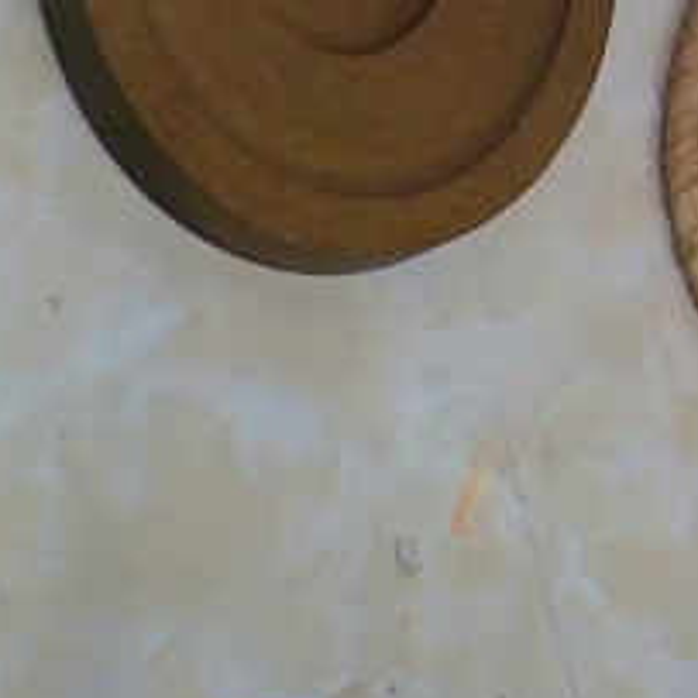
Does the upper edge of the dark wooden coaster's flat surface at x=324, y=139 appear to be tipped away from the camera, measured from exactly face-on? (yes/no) Yes.
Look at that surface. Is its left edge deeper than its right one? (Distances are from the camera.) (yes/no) No.
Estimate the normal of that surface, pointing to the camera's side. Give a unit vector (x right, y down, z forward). (0.59, -0.22, -0.78)
